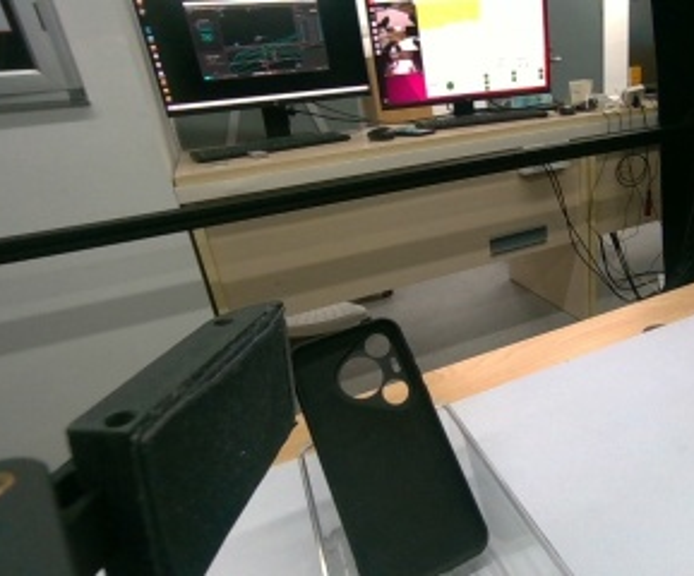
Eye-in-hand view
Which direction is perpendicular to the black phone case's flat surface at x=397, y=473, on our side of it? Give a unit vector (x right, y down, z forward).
[-0.03, -0.44, -0.90]
